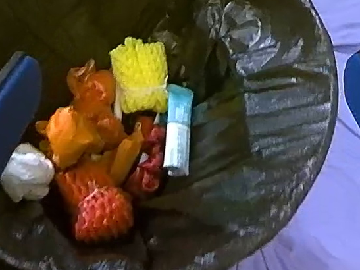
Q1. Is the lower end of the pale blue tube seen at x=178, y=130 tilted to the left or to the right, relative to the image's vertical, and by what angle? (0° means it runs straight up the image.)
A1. 3° left

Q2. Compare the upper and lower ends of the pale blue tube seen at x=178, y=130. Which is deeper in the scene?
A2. upper

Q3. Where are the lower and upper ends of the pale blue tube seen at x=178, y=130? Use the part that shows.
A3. x=175, y=176 and x=180, y=84

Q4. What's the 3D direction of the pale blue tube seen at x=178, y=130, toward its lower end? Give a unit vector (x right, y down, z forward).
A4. (-0.04, 0.77, -0.63)

